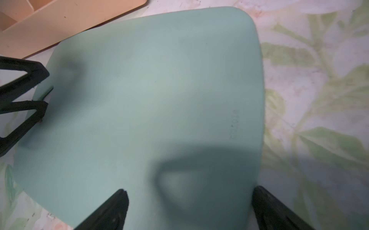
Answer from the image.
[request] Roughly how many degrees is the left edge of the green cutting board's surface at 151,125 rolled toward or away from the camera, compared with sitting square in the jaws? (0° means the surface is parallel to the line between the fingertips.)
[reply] away from the camera by 17°
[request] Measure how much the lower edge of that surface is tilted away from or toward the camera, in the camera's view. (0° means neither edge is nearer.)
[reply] toward the camera by 12°
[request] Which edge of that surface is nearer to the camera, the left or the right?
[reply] the right edge
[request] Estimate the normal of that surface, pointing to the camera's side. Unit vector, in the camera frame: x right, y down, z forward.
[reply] [-0.29, -0.24, -0.93]
